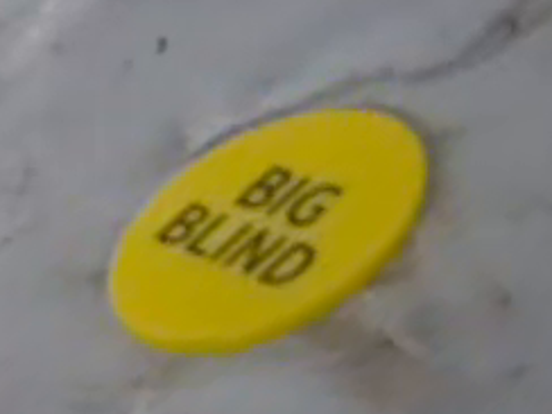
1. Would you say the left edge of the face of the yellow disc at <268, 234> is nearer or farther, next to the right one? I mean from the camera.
Farther
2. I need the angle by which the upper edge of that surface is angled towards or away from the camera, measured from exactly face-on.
41° away
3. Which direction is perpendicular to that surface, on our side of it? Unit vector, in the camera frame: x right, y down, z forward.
[-0.19, -0.65, -0.74]
